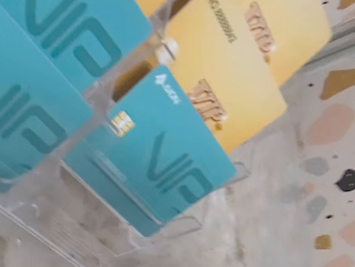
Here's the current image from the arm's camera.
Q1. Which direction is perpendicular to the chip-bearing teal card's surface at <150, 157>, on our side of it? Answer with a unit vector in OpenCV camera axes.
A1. x=0.53, y=0.49, z=-0.70

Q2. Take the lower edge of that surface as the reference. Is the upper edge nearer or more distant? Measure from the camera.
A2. Nearer.

